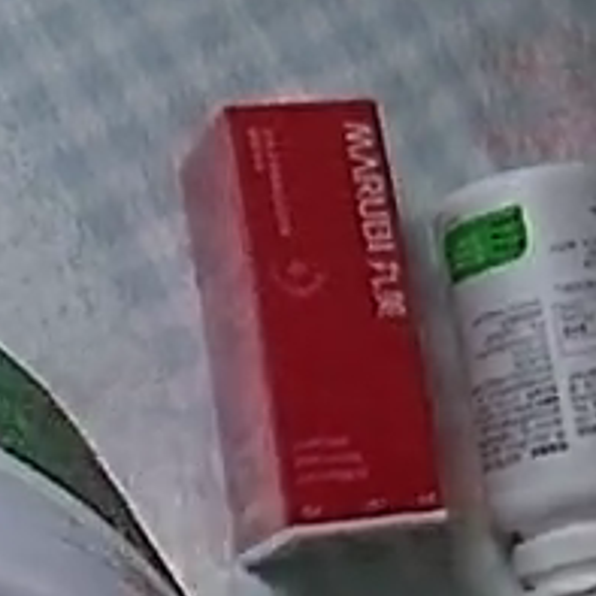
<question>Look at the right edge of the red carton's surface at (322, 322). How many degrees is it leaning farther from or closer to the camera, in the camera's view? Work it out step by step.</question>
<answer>Normal (right, down, forward): [0.32, -0.31, -0.90]
Result: Farther by 21 degrees.</answer>
